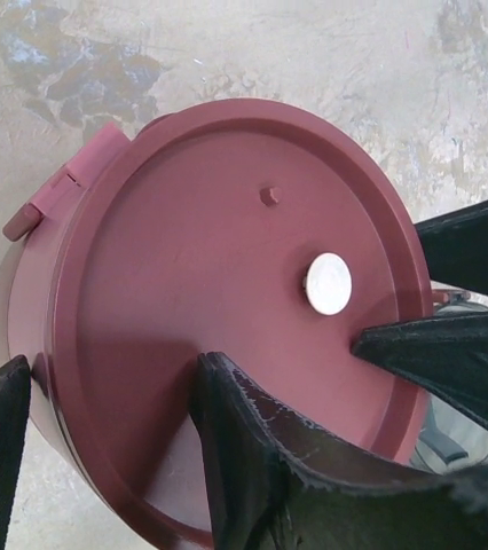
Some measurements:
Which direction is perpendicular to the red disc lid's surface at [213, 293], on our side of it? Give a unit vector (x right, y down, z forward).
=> [0.58, -0.07, -0.81]
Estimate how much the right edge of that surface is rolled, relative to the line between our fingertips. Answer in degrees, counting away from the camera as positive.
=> 24
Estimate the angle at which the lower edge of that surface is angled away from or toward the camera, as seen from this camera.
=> 2 degrees toward the camera
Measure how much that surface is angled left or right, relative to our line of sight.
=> 32 degrees right
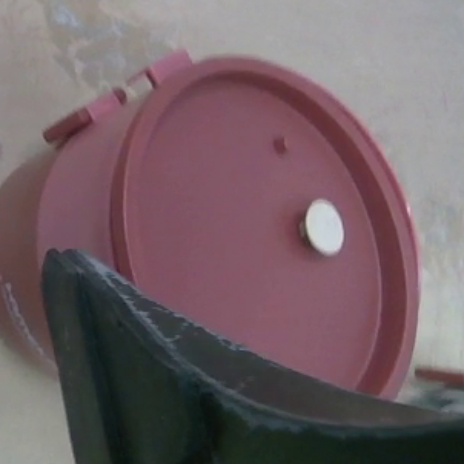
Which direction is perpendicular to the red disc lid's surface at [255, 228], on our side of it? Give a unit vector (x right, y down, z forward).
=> [0.65, -0.10, -0.76]
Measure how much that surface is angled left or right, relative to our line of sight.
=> 42 degrees right
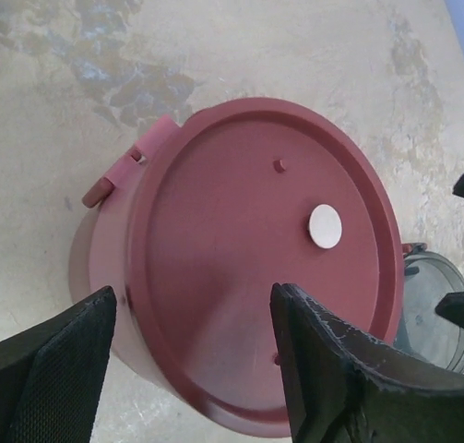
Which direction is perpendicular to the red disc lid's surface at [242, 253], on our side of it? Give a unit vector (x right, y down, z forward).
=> [0.50, -0.14, -0.85]
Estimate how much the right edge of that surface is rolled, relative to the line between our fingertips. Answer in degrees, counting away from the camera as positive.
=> 28
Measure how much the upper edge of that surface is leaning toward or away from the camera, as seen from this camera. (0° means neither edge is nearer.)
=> 5 degrees away from the camera
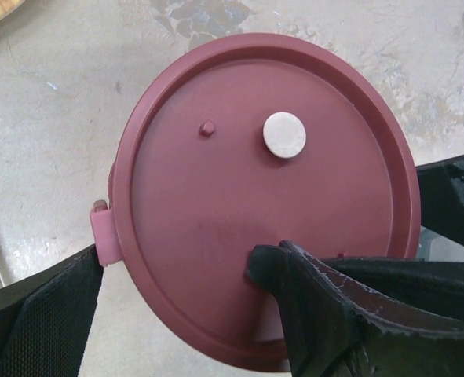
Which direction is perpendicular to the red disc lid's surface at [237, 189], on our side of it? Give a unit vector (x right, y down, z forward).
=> [0.34, -0.09, -0.94]
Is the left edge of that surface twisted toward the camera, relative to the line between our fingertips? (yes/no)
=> yes
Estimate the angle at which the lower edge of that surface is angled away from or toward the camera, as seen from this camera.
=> 5 degrees toward the camera
